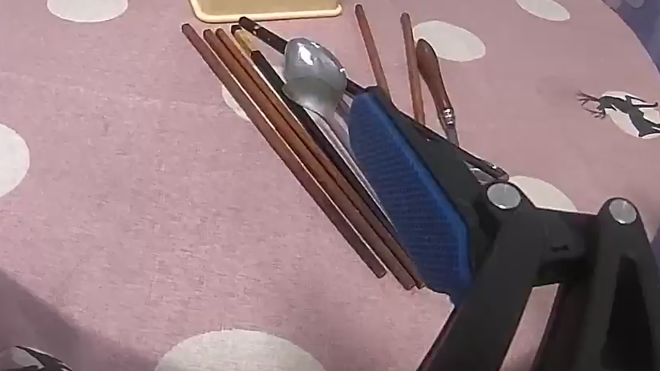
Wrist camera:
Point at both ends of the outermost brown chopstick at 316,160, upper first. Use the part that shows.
215,32 and 415,286
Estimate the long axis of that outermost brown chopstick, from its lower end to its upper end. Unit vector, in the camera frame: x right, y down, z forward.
[-0.54, -0.70, 0.47]
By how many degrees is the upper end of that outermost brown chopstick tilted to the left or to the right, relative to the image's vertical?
38 degrees to the left
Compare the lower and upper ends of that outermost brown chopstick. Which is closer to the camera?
the lower end
